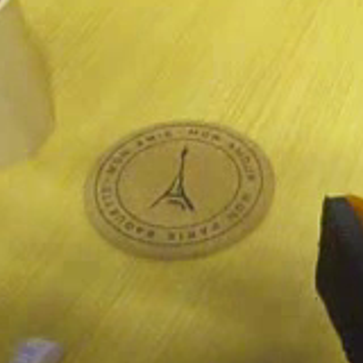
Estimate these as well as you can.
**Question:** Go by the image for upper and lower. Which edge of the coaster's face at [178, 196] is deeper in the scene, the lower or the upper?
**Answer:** The upper edge

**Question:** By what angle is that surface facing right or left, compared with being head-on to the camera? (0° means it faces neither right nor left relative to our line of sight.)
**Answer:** Left by 10 deg

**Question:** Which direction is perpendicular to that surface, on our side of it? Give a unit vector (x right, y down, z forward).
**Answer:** [-0.14, -0.55, -0.83]

